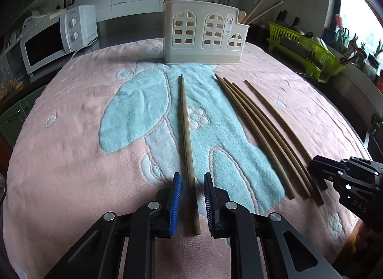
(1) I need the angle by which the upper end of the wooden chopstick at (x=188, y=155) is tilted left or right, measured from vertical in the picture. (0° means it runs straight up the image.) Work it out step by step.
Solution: Ends: upper (x=181, y=74); lower (x=196, y=235)
Result: Left by 5 deg
